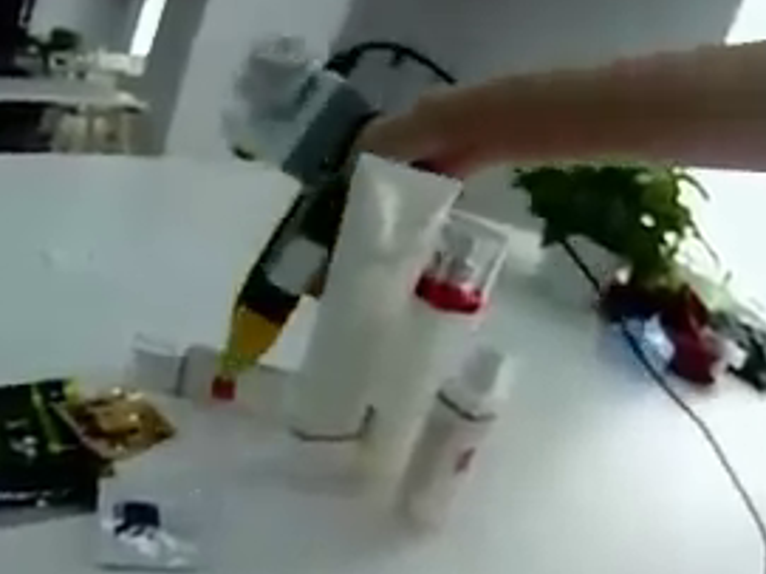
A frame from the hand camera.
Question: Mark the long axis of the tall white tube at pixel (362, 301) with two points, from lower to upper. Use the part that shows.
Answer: (312, 440) and (413, 164)

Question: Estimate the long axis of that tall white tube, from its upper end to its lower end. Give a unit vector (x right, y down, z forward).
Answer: (-0.34, 0.90, 0.26)

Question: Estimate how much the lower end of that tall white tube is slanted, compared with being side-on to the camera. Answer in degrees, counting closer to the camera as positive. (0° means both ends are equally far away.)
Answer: -18

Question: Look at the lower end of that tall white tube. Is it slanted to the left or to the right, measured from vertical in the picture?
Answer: Left.

